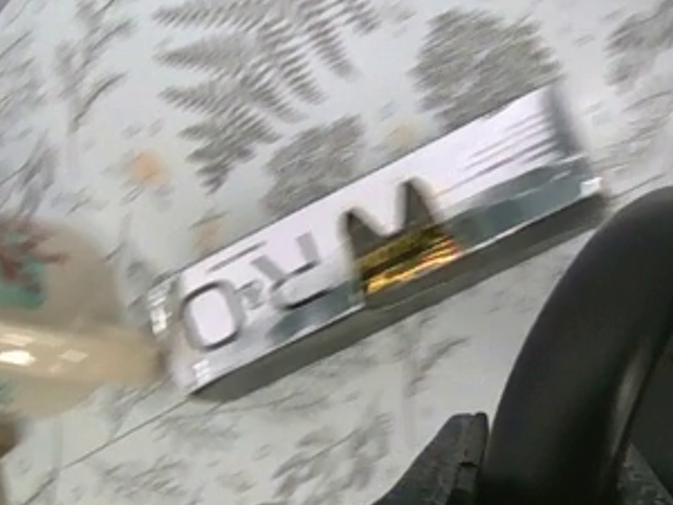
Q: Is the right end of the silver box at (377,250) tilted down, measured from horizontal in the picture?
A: no
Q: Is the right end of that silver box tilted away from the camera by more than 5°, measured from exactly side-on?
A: no
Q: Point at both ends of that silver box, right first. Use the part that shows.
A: (581,144) and (161,363)
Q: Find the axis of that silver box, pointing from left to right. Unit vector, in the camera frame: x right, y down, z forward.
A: (0.85, -0.46, -0.26)
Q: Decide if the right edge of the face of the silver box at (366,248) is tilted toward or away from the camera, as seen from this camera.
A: toward
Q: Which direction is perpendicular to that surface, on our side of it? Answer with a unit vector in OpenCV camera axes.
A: (-0.36, -0.12, -0.93)
